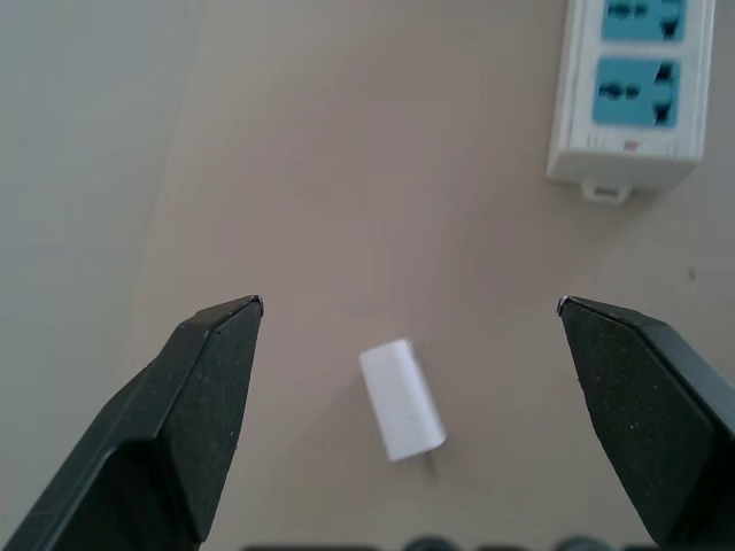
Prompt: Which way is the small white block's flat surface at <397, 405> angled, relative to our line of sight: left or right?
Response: left

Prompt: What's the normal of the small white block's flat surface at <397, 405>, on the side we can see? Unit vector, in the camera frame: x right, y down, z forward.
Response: (-0.34, -0.25, -0.91)

